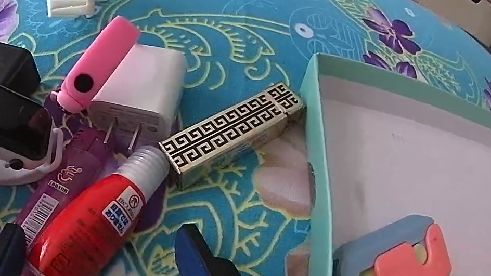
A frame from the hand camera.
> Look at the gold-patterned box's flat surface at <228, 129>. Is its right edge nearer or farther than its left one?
farther
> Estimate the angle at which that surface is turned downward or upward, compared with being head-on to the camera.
38 deg up
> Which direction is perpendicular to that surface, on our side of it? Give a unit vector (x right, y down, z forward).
[0.22, -0.58, -0.79]
